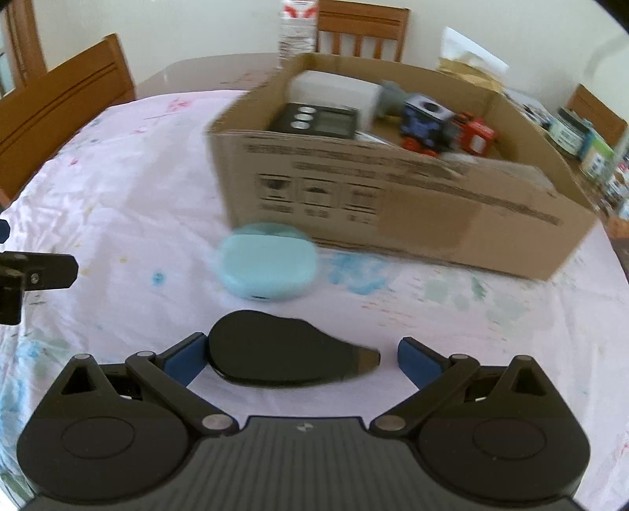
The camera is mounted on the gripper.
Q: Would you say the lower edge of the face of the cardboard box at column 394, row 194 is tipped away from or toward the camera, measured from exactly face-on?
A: away from the camera
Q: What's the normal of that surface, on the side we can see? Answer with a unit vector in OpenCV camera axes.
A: x=-0.17, y=0.76, z=-0.63
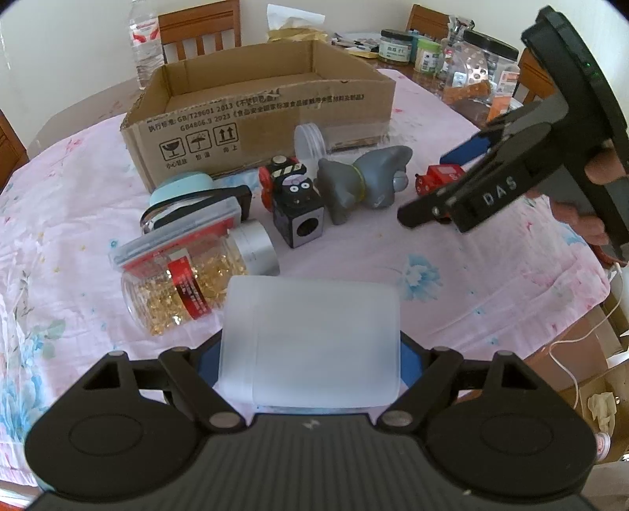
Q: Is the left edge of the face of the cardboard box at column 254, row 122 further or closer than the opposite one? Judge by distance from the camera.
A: closer
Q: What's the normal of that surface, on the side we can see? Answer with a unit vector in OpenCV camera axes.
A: x=0.33, y=0.76, z=-0.57
